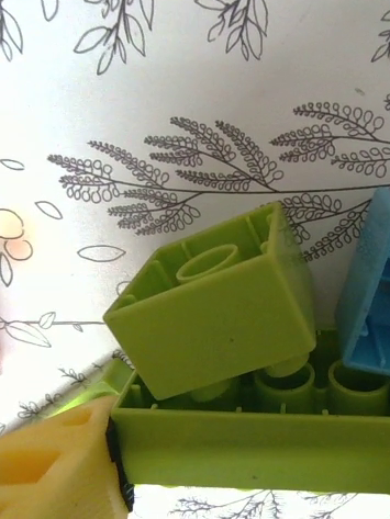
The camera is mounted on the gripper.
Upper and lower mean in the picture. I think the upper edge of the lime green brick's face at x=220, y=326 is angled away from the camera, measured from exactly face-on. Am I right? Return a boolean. false
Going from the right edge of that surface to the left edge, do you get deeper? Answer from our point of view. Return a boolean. true
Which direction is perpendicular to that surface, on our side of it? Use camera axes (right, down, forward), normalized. [-0.22, 0.37, -0.90]
